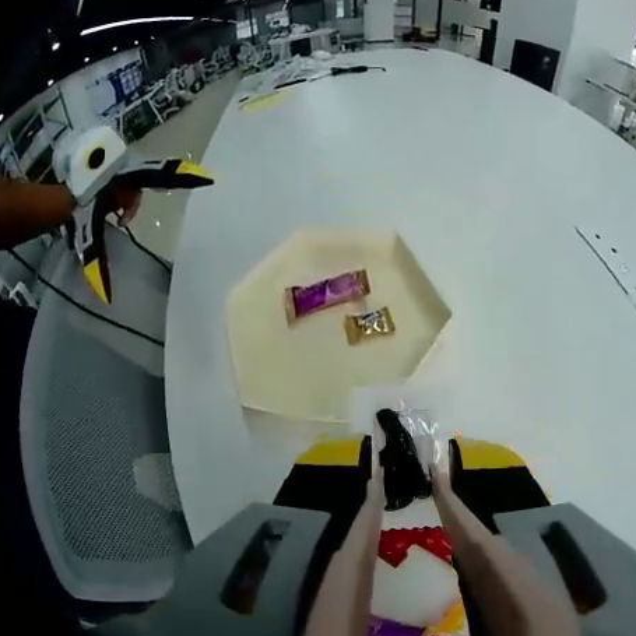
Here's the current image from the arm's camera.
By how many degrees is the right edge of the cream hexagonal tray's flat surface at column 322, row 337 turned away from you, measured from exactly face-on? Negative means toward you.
-16

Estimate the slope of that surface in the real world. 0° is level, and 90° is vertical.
1°.

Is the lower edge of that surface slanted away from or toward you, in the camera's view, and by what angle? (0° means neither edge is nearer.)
Toward me by 26°.

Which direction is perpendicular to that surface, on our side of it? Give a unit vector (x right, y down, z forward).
(-0.25, -0.48, -0.84)

